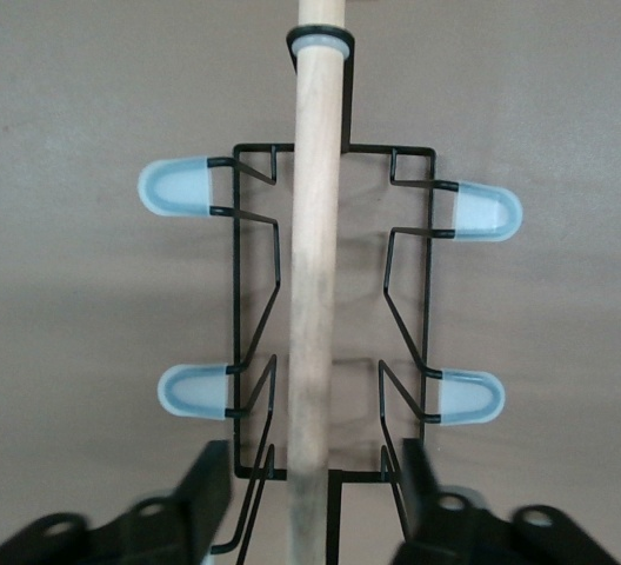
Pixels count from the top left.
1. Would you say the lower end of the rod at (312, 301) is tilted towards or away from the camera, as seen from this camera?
Away.
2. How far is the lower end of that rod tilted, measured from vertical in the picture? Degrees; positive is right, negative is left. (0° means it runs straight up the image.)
-2
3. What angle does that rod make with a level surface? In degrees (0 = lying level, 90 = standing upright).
0°.
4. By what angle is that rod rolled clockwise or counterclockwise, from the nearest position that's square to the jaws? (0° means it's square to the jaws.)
Clockwise by 3°.
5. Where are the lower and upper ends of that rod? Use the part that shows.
(304, 564) and (321, 46)
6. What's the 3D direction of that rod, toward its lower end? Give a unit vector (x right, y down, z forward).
(-0.03, 0.99, 0.11)
